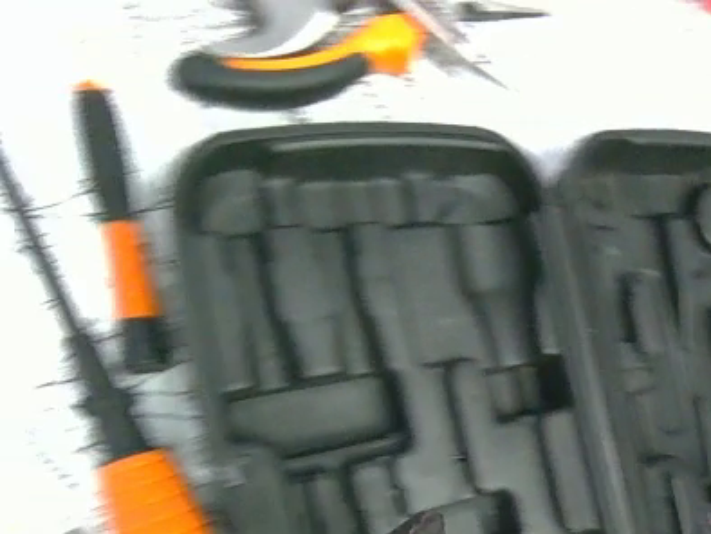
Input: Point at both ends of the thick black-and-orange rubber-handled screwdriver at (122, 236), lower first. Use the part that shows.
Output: (153, 372) and (86, 82)
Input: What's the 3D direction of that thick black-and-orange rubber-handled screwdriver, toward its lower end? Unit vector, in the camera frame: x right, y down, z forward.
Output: [0.18, 0.94, -0.28]
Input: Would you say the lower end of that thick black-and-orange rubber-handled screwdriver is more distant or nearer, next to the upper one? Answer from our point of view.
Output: Nearer.
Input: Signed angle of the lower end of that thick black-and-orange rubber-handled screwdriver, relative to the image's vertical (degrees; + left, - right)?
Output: -13
